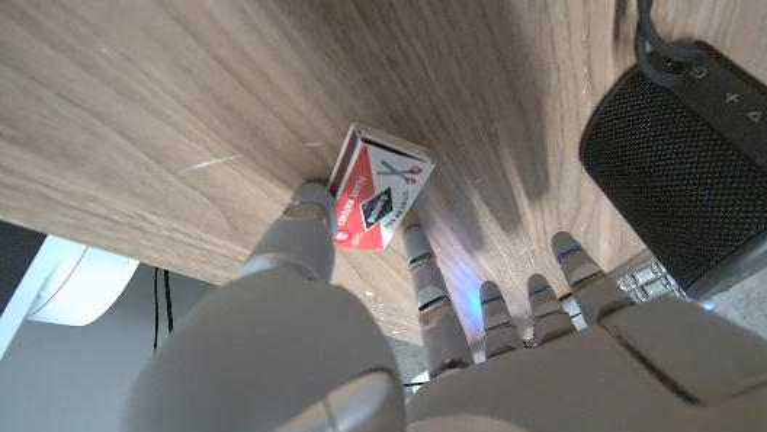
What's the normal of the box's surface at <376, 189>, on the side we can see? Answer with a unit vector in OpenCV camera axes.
[0.22, 0.50, -0.84]
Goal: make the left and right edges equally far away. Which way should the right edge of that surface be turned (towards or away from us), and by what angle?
Turn it 13° towards us.
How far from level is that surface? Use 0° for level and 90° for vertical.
16°.
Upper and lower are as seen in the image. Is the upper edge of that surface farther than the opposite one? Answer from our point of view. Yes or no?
No.
